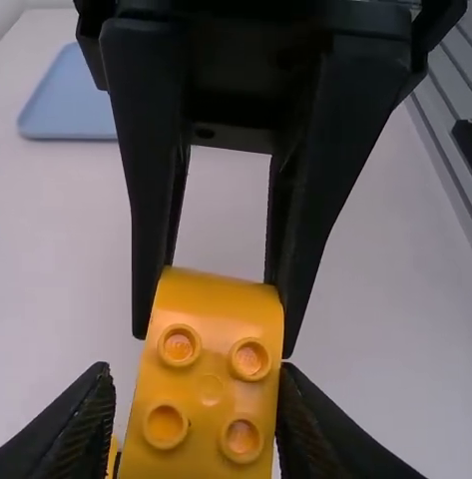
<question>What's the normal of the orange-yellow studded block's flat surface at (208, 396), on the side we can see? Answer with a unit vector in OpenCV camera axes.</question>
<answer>x=0.15, y=-0.34, z=-0.93</answer>
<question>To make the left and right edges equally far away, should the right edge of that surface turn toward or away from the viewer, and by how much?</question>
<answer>turn it 5° toward the viewer</answer>
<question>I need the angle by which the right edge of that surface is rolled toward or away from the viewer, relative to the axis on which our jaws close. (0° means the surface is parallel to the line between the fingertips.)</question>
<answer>2° away from the viewer</answer>
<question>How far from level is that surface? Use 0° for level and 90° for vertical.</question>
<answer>19°</answer>
